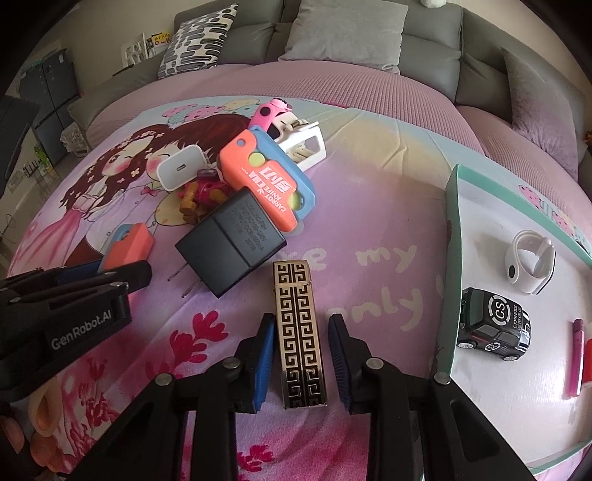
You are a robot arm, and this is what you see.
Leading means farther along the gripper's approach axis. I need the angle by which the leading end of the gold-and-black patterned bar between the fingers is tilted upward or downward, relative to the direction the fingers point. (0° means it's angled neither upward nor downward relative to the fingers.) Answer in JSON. {"direction": "up", "degrees": 45}
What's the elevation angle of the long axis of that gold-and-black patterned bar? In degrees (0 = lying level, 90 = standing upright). 1°
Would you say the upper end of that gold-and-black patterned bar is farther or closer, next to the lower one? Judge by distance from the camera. Farther
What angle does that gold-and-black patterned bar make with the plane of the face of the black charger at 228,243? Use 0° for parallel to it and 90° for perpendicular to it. 37°
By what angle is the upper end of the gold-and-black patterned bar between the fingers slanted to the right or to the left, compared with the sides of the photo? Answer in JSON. {"direction": "left", "degrees": 6}
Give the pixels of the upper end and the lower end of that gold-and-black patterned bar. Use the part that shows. 291,260 and 307,406
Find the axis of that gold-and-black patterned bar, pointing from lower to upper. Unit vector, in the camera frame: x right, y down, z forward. [-0.09, -0.81, 0.58]
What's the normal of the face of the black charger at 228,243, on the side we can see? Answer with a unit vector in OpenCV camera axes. [0.40, 0.05, -0.92]
